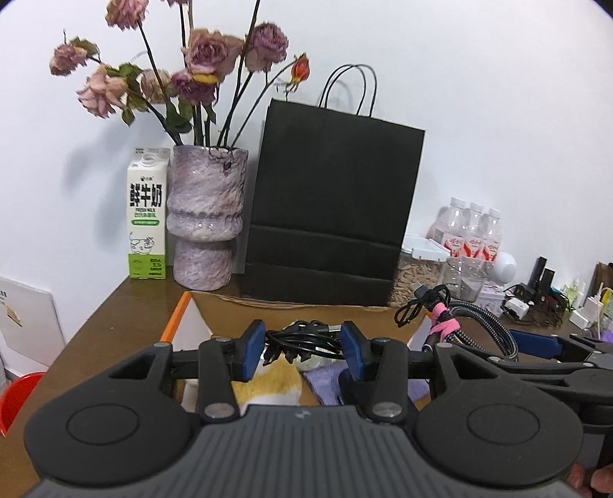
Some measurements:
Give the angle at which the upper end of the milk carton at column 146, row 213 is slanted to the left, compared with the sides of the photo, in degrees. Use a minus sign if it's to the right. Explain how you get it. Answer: Ends: upper column 148, row 147; lower column 149, row 279
Result: 1
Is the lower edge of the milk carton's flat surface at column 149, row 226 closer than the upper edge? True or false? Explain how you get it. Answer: Normal (right, down, forward): (0.34, 0.33, -0.88)
Result: False
